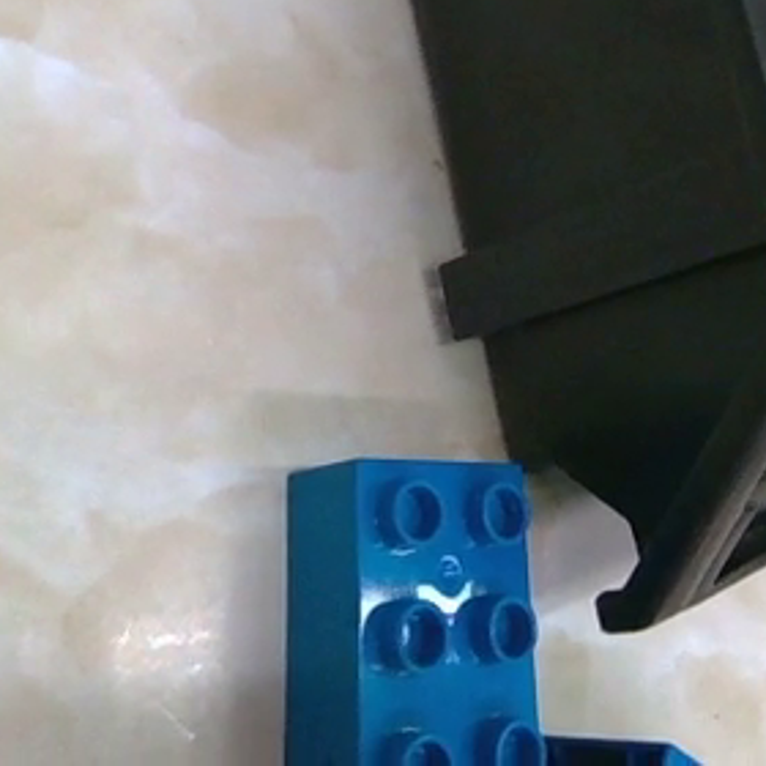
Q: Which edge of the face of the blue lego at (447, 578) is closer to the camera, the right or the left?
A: Left
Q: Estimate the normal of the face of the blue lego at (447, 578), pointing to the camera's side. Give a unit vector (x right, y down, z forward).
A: x=0.55, y=-0.15, z=-0.82
